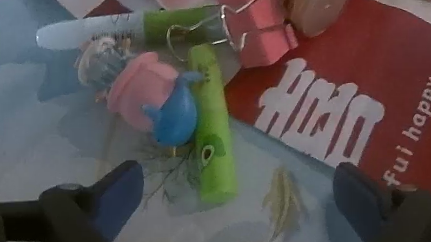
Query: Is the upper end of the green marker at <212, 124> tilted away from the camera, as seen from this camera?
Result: yes
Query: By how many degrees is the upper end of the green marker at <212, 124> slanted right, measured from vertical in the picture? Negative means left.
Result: -5
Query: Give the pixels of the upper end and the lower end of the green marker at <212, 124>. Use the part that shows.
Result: <206, 44> and <219, 203>
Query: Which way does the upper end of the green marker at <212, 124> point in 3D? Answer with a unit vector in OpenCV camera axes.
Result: (-0.07, -0.90, 0.44)
